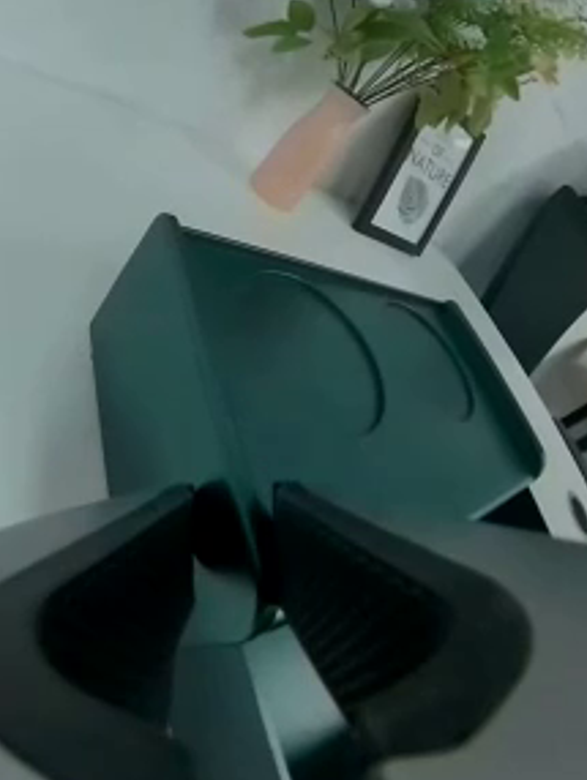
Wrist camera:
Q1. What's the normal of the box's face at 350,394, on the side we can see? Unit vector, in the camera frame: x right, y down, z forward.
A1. x=0.63, y=-0.44, z=-0.63

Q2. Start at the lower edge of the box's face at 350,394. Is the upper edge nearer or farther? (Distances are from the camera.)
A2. farther

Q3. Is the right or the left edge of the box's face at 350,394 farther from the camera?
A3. right

